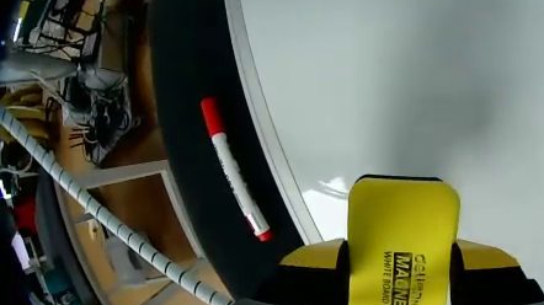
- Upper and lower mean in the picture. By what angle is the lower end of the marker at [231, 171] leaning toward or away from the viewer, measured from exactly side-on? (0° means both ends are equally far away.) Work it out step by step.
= Ends: lower [266, 241]; upper [205, 97]
Axis, upper to lower (right, down, forward): x=0.41, y=0.90, z=-0.11
Result: toward by 7°
